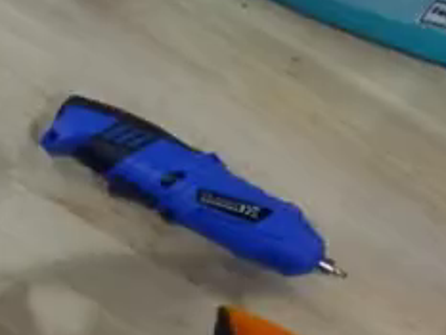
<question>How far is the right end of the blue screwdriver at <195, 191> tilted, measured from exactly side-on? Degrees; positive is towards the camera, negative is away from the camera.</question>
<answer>-6</answer>
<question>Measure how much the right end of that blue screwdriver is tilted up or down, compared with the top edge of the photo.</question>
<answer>30 deg down</answer>
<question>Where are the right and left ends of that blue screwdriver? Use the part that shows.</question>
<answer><343, 277> and <56, 110></answer>
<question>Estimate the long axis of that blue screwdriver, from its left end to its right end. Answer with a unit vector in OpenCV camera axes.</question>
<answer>(0.85, 0.52, 0.11)</answer>
